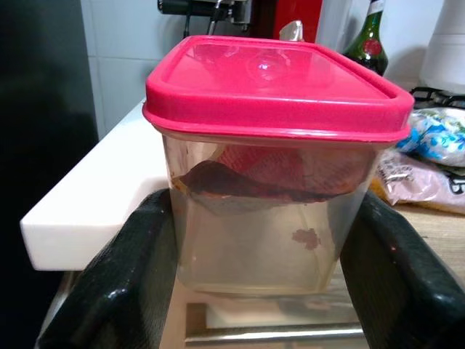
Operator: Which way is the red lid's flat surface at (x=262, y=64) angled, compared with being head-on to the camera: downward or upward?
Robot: up
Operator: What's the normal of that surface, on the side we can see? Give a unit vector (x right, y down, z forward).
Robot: [0.06, -0.85, -0.52]
